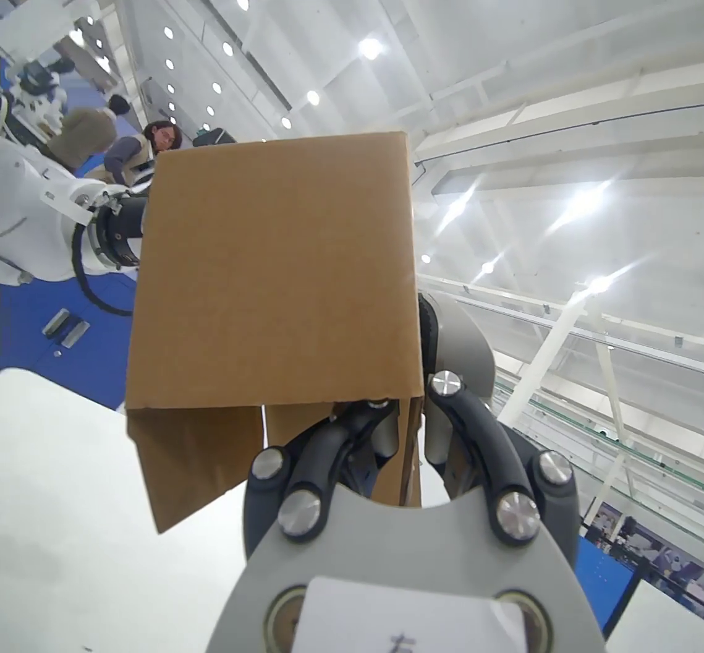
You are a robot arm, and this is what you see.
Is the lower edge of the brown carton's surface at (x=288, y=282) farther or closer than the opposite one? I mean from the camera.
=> closer
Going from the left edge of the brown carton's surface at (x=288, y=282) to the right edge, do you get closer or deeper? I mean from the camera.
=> closer
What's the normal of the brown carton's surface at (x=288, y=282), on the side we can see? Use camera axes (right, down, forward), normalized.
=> [-0.18, -0.13, -0.97]
